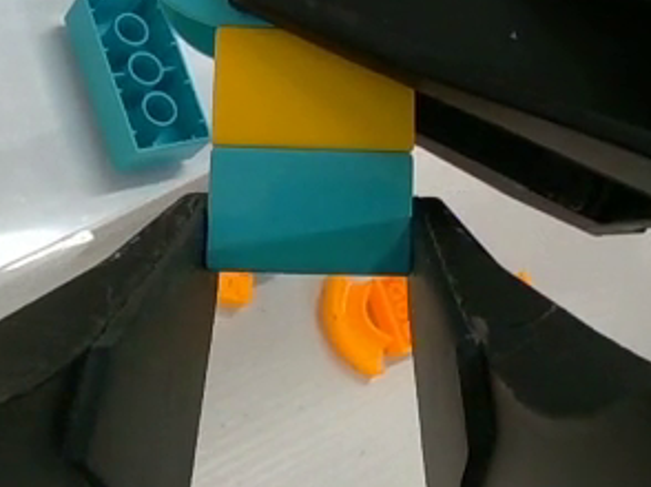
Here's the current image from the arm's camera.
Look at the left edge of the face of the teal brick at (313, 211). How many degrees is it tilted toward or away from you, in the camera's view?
Toward me by 1 degree
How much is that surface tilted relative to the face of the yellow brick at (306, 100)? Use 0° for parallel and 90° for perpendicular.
1 degree
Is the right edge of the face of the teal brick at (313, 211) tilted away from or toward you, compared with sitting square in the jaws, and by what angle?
Away from me by 4 degrees
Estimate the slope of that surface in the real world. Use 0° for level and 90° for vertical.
38 degrees
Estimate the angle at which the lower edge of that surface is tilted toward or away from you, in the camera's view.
0 degrees
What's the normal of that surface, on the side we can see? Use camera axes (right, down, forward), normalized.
x=0.03, y=0.04, z=-1.00
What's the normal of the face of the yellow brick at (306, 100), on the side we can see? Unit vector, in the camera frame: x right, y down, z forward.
x=0.00, y=0.04, z=-1.00
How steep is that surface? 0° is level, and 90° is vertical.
39 degrees
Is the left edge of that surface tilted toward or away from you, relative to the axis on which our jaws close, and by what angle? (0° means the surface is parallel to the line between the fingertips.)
Toward me by 3 degrees
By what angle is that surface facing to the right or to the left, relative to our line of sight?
To the left by 1 degree
